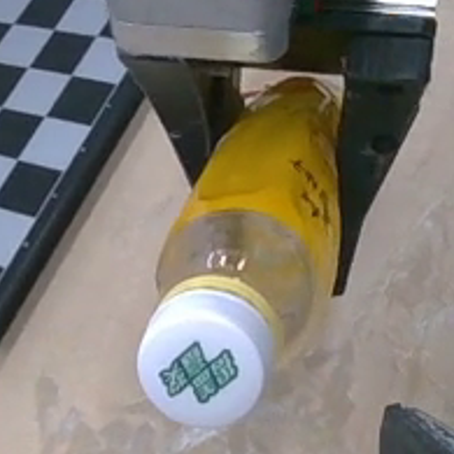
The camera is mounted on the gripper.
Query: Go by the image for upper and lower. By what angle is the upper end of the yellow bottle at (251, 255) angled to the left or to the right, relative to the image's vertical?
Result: 20 degrees right
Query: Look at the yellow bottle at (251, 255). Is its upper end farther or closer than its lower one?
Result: Farther
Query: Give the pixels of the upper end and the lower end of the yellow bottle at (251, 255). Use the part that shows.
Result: (315, 81) and (188, 426)
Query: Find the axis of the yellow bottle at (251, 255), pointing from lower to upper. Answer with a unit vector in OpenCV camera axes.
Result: x=0.22, y=-0.53, z=0.82
